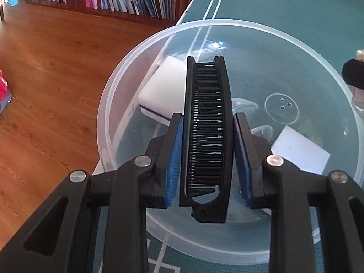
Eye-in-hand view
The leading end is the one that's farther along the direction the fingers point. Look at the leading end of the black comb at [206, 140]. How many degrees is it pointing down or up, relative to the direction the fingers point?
Up by 35°.
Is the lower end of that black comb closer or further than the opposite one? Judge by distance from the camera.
Closer.
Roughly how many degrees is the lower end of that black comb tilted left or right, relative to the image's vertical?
Left by 2°.
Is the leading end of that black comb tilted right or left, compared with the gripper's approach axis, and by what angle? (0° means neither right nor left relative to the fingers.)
Right by 2°.
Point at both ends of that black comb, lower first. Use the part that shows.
[203, 222] and [209, 56]
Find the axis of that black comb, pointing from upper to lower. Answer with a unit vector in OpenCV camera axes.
[-0.09, 0.94, -0.34]
